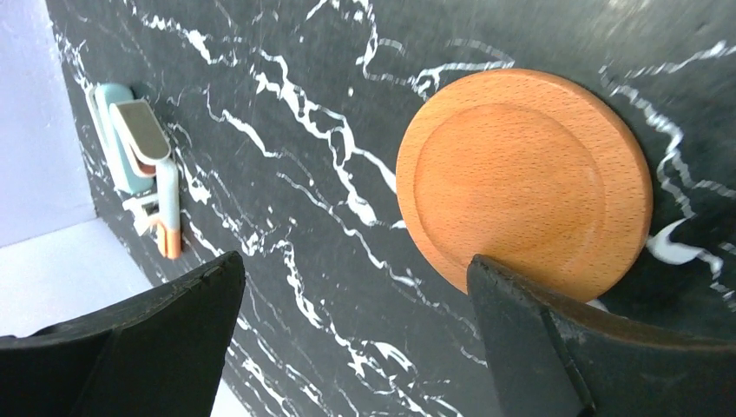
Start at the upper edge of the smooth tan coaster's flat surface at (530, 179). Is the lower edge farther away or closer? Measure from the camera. Farther away.
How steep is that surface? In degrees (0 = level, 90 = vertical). 2°.
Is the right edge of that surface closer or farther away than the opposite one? Closer.
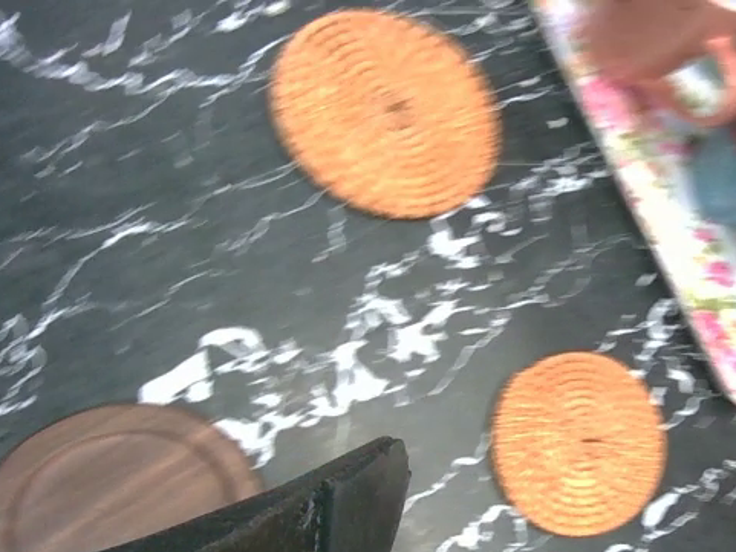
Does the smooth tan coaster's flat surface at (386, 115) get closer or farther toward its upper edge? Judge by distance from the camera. Farther.
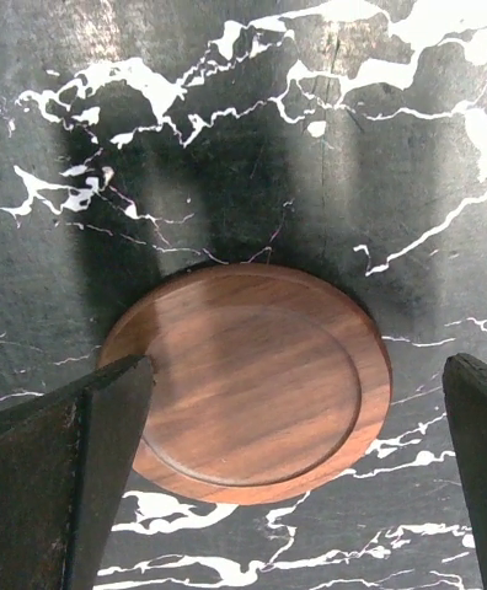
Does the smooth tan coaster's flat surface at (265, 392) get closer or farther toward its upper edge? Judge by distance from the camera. Closer.
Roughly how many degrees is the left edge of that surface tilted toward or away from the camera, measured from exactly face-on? 2° away.
